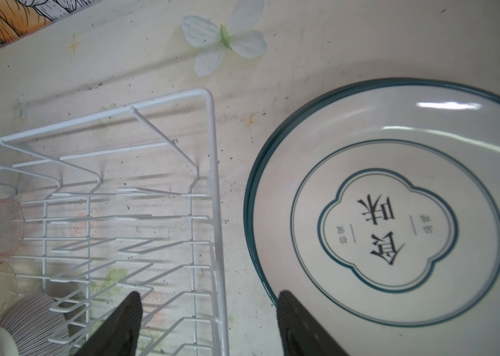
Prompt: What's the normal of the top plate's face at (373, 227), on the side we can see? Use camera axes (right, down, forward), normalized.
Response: [-0.12, -0.12, -0.99]

